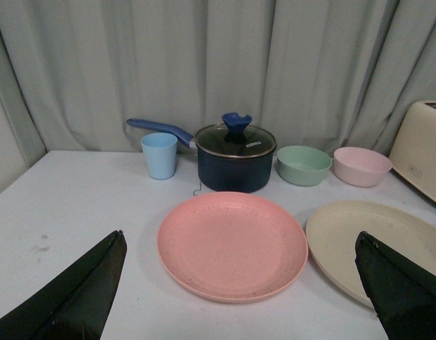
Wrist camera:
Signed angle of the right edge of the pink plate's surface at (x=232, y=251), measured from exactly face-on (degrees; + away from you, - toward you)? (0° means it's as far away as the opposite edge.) 5
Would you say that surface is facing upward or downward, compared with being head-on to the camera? up
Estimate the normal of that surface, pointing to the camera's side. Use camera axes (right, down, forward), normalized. [0.03, -0.86, -0.51]
